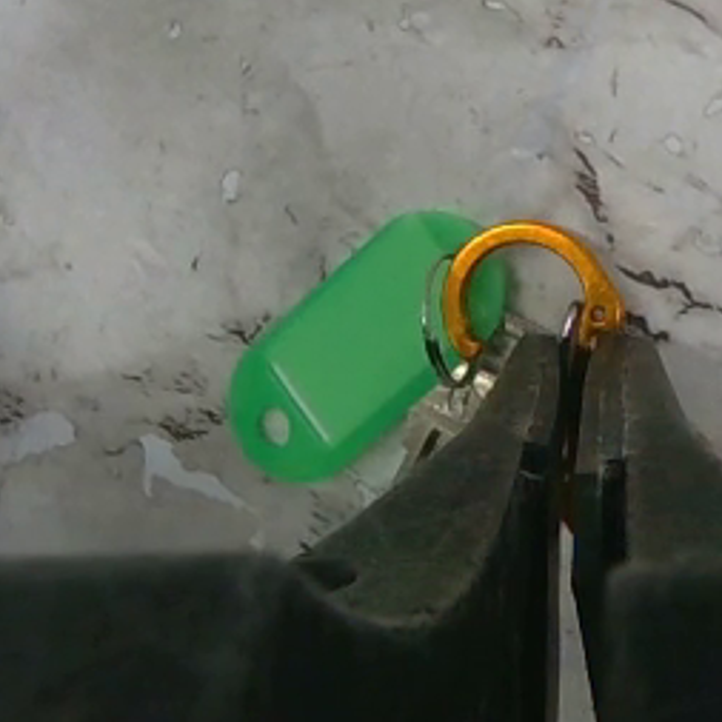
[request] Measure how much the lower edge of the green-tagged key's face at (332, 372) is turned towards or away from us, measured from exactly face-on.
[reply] away from us by 12 degrees
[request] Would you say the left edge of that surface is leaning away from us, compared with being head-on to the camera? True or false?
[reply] true
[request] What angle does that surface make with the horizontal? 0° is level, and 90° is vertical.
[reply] 5 degrees
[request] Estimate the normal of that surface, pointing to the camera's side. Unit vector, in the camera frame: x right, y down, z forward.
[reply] [-0.43, 0.17, -0.89]
